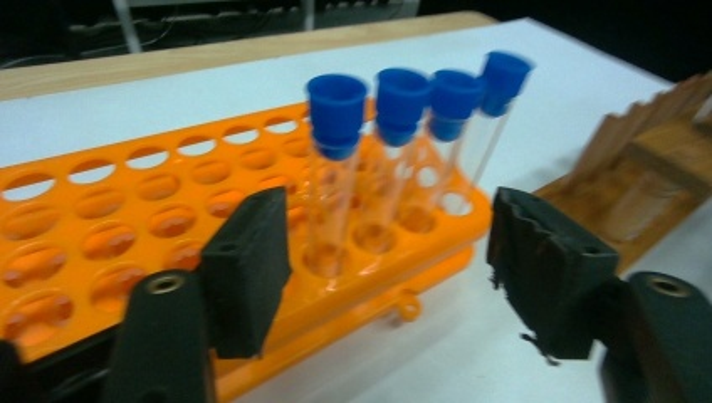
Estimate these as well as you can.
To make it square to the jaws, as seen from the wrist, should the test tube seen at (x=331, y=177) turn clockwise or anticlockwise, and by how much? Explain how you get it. Ends: lower (x=323, y=277); upper (x=339, y=74)
Axis, upper to lower (right, down, forward): [-0.11, 0.70, 0.71]
Fingers: [0.00, -0.30, 0.95]
Result: turn it 7° anticlockwise
